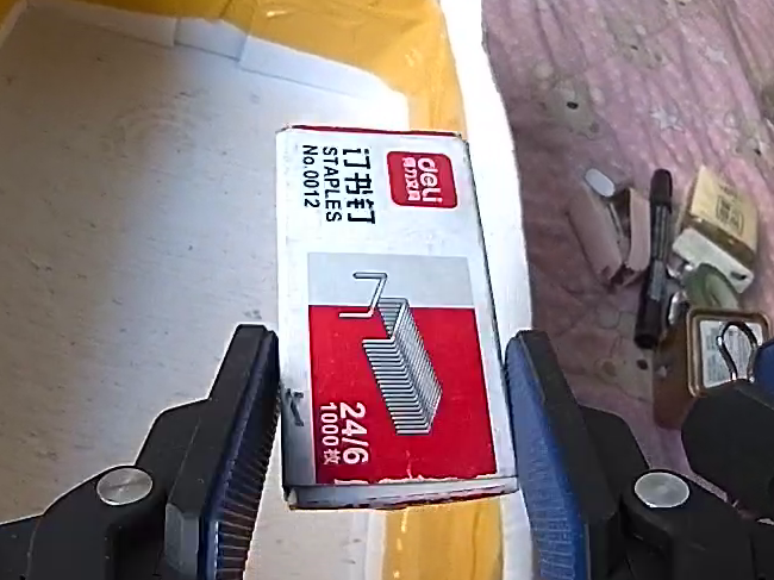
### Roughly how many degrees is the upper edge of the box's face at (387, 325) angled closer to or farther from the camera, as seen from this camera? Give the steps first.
Normal (right, down, forward): (0.20, -0.43, -0.88)
Result: farther by 24°

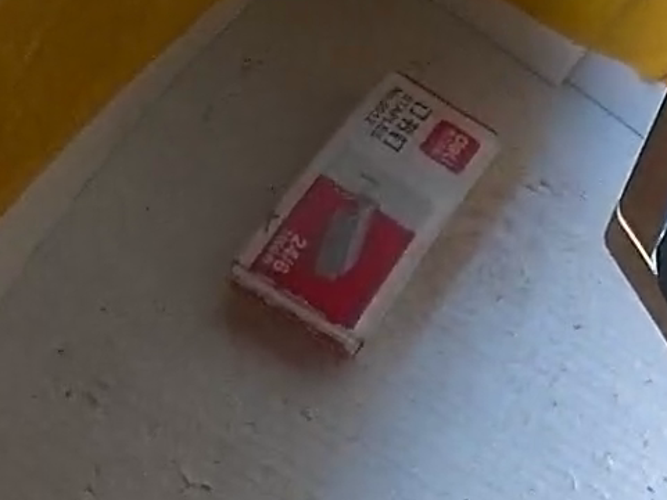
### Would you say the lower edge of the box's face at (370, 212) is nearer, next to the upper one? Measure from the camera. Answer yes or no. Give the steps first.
Normal (right, down, forward): (0.17, -0.39, -0.91)
Result: yes

